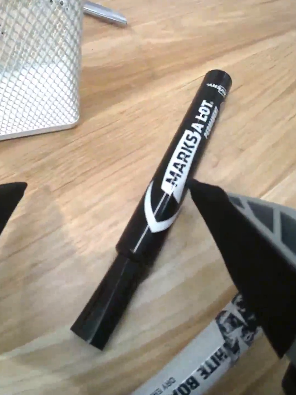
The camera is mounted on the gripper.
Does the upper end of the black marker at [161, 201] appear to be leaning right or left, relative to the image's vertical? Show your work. Ends: upper [221, 70]; lower [87, 341]
Result: right
